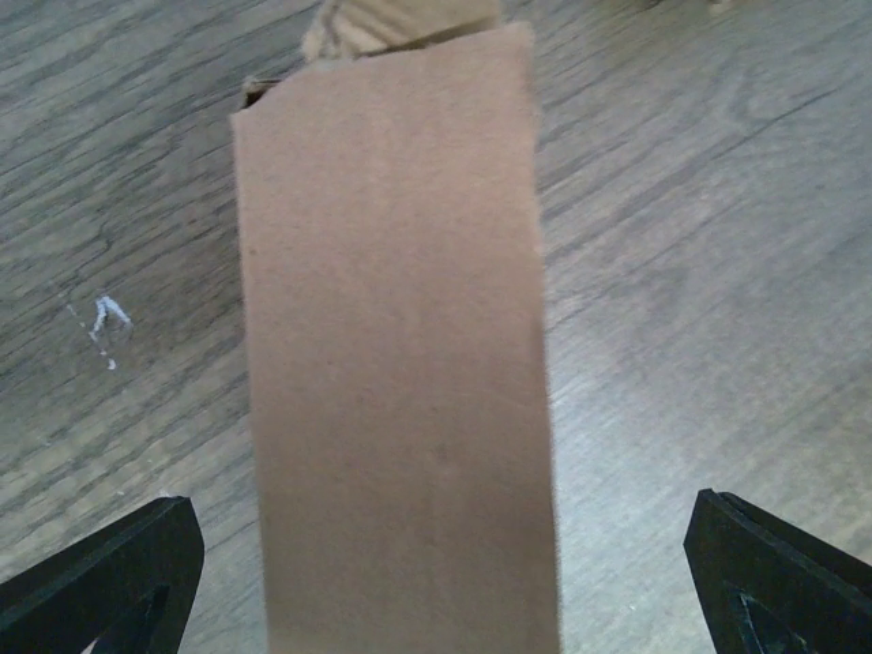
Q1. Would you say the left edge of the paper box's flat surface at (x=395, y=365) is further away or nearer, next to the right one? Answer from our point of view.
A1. Further away.

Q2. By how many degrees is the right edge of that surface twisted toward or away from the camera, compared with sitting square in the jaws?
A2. Toward by 15°.

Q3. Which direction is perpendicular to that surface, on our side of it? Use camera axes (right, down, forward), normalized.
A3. (-0.27, 0.02, -0.96)

